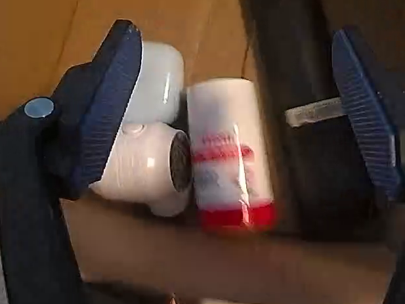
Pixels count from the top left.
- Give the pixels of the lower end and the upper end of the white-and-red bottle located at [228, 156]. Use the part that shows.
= [242, 233] and [216, 78]
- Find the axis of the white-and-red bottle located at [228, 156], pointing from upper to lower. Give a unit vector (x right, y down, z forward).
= x=0.12, y=0.98, z=-0.15
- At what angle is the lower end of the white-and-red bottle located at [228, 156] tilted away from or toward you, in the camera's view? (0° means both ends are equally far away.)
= Toward by 8 deg
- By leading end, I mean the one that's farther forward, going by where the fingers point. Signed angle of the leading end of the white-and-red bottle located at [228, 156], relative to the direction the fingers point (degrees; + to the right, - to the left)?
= -11
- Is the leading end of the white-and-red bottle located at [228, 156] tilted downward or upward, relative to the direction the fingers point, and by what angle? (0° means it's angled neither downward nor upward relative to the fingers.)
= Up by 35 deg
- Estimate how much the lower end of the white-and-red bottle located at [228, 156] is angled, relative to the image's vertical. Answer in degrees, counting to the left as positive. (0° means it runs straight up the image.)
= -9
